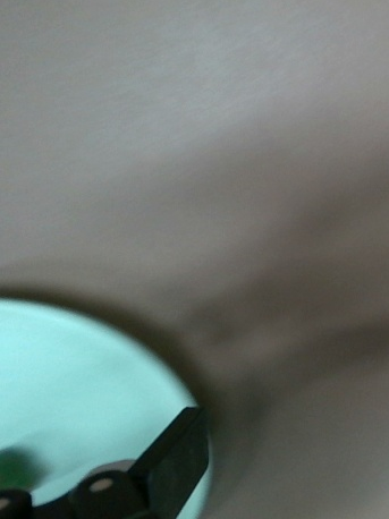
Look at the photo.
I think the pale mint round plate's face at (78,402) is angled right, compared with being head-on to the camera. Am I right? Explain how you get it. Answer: Normal (right, down, forward): x=-0.18, y=0.30, z=-0.94
Result: nope
